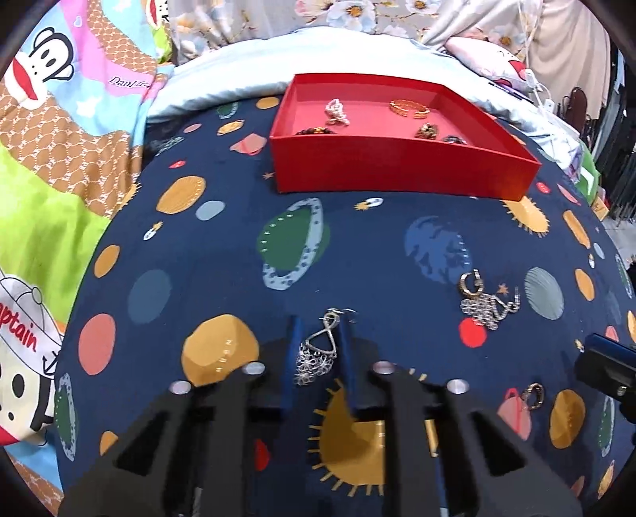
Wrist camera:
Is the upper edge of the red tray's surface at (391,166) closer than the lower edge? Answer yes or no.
yes
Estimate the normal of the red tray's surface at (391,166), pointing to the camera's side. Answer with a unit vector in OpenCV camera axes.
[0.02, 0.82, -0.57]
